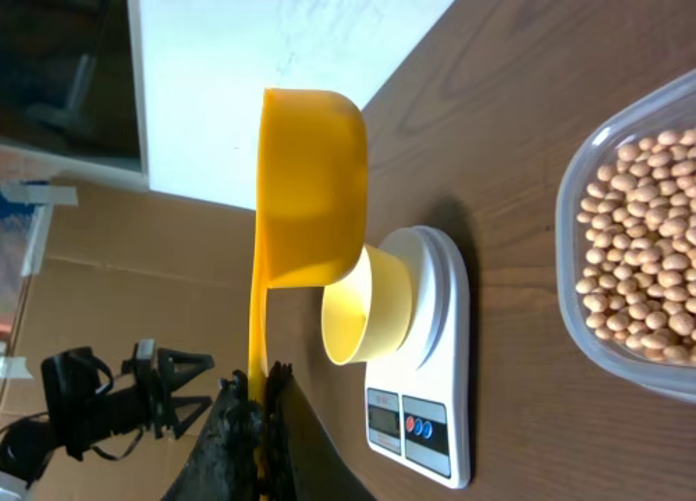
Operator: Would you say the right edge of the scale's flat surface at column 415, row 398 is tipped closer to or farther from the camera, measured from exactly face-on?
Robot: closer to the camera
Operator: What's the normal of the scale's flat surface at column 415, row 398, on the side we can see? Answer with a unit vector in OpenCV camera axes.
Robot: (-0.92, -0.04, -0.39)
